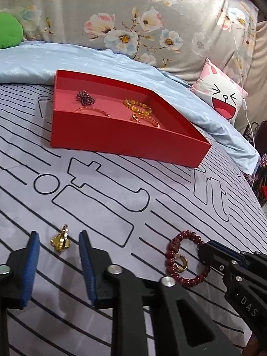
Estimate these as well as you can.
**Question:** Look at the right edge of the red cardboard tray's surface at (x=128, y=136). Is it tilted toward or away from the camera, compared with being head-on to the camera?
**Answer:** away from the camera

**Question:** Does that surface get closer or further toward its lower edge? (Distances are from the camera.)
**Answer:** further

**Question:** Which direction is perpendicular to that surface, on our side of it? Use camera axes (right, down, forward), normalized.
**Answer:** x=0.26, y=0.74, z=-0.62

